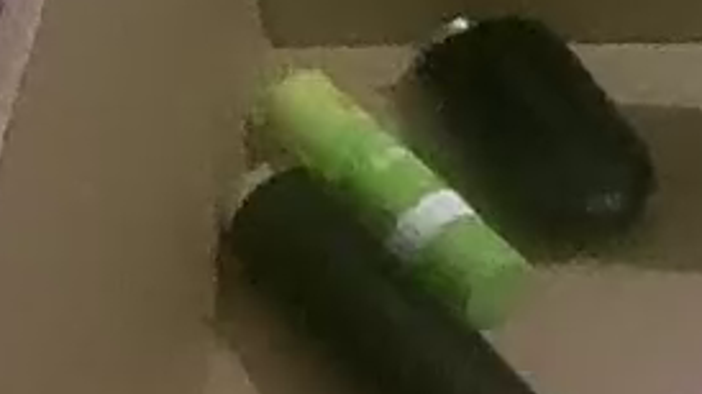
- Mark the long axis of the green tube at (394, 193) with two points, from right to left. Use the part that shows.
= (516, 304) and (272, 82)
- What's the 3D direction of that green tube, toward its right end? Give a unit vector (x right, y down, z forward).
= (0.61, 0.57, -0.55)
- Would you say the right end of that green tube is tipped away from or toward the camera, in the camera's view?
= Toward
